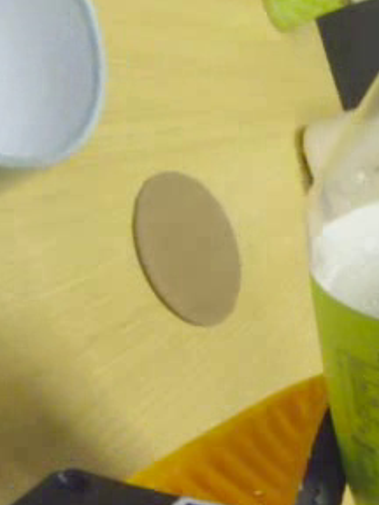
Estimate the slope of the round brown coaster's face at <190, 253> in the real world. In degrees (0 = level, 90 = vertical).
2°
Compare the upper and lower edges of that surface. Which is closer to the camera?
lower
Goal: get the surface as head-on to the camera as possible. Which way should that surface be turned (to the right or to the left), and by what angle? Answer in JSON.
{"turn": "left", "degrees": 54}
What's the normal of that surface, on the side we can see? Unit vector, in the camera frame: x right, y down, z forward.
(0.78, -0.26, -0.57)
